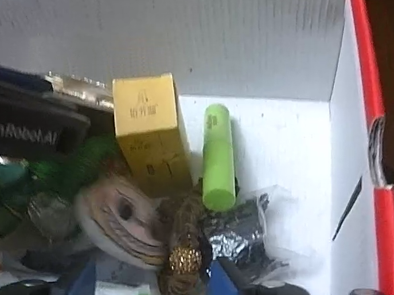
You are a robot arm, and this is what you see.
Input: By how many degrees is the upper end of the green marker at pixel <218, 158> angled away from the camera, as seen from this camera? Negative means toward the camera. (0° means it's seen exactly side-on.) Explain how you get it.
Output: Ends: upper <215, 104>; lower <220, 211>
Axis, lower to upper (right, down, forward): (0.00, -0.66, 0.75)
Result: 48
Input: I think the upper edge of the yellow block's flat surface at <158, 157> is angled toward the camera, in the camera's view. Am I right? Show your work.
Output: Normal (right, down, forward): (0.12, 0.78, -0.61)
Result: yes
